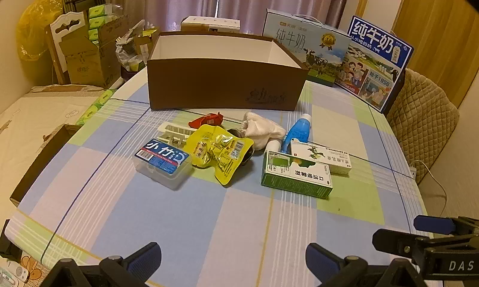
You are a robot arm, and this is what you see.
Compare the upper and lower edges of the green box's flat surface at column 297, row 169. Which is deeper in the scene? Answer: the upper edge
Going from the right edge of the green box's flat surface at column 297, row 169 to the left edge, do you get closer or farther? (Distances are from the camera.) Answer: closer
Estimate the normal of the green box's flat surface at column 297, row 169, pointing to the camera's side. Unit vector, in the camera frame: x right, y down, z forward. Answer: [0.16, -0.76, -0.63]
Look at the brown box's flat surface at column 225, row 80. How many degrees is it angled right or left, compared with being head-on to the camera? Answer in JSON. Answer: {"direction": "right", "degrees": 10}
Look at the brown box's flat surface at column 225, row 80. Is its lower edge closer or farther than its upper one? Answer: farther
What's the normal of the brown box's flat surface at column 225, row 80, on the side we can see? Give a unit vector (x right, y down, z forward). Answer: [0.19, 0.67, -0.71]
